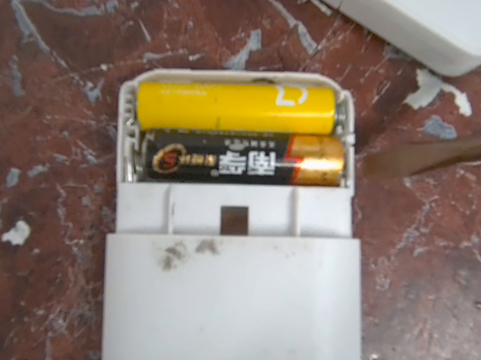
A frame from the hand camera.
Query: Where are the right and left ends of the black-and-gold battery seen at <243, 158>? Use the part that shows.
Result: <344, 163> and <142, 154>
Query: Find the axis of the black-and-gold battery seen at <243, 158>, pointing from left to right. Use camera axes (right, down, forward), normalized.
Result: [1.00, 0.04, 0.03]
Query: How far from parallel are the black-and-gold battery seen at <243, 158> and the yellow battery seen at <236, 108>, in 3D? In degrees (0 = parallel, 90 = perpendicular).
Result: 1°
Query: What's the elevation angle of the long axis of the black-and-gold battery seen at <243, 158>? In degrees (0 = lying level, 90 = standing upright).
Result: 2°
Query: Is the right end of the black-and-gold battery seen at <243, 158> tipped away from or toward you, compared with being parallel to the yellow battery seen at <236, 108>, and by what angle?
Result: 1° away from me
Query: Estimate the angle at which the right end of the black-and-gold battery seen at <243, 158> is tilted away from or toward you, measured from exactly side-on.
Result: 2° away from me
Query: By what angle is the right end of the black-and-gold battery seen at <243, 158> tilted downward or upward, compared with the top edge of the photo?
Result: 3° downward
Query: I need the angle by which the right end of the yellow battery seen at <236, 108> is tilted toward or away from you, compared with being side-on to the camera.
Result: 0°
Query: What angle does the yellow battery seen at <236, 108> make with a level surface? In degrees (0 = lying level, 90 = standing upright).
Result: 3°
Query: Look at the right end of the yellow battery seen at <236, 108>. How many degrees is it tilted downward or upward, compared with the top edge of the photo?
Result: 3° downward
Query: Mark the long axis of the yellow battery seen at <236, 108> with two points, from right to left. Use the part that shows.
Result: <335, 114> and <137, 102>
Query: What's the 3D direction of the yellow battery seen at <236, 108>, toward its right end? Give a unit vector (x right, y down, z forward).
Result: [1.00, 0.05, 0.01]
